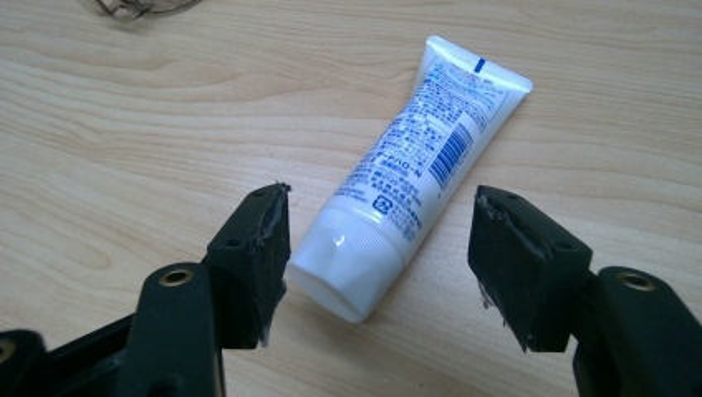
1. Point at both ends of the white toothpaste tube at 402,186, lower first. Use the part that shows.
321,305 and 490,57
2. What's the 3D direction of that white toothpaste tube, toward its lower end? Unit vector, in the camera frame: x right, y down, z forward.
(-0.54, 0.71, -0.45)
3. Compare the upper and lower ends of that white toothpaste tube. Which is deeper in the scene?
Upper
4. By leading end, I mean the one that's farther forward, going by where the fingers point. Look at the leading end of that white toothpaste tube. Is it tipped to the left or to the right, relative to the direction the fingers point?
Right
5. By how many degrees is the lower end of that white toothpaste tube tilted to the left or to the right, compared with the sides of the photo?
Left by 34°
